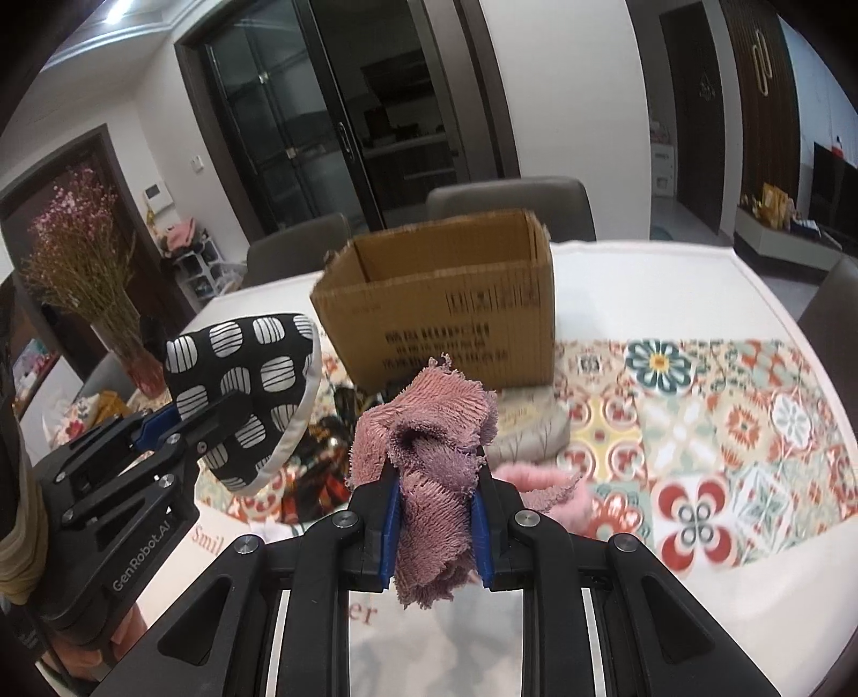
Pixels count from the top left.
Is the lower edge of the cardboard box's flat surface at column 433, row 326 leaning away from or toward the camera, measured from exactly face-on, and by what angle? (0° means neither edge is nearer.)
38° away from the camera

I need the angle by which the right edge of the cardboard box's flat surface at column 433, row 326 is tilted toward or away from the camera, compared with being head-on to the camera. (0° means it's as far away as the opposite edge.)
10° toward the camera

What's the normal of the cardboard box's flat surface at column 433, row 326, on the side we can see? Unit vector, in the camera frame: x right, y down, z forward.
x=-0.14, y=0.67, z=-0.73

